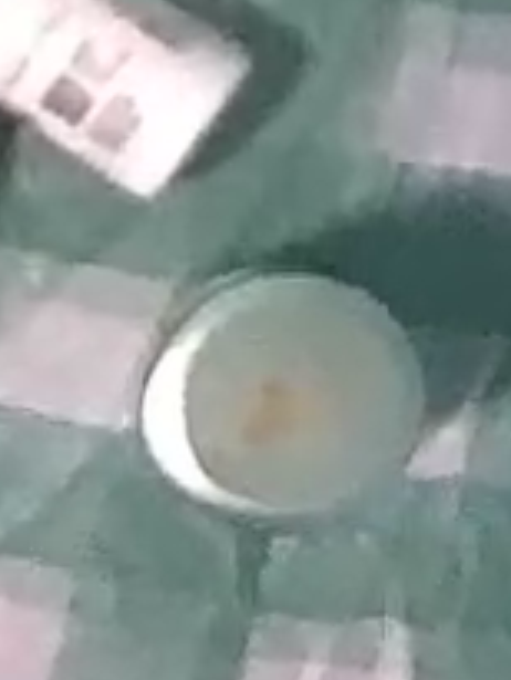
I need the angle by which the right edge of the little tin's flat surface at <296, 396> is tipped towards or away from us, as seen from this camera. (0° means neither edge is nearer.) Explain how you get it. Normal (right, down, forward): (0.08, 0.01, -1.00)
Result: 6° away
